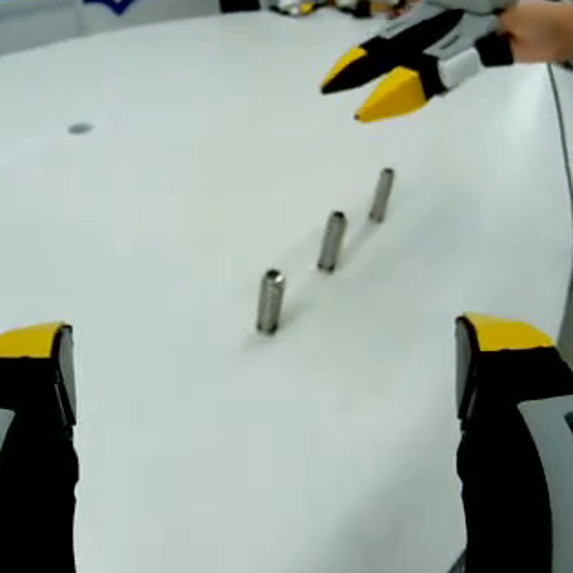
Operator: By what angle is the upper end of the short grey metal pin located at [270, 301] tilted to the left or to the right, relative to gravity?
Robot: 0 degrees.
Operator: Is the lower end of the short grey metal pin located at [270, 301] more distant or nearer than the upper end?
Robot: More distant.
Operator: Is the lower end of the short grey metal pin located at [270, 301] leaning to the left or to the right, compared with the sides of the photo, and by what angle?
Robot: 7 degrees to the left.
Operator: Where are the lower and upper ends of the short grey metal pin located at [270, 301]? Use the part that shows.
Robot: [265, 333] and [274, 269]
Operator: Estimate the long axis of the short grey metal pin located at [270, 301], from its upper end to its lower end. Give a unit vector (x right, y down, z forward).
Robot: (-0.10, 0.67, 0.73)
